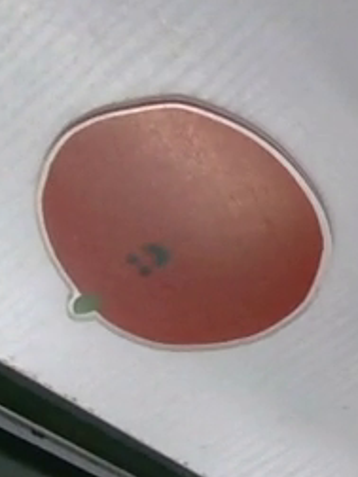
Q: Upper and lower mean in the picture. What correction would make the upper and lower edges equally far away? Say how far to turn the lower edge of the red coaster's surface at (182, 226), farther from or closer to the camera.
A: turn it 34 degrees closer to the camera
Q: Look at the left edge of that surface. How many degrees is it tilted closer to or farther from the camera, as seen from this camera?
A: 1 degree farther from the camera
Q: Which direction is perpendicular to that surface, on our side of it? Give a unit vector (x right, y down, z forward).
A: [-0.02, 0.57, -0.82]
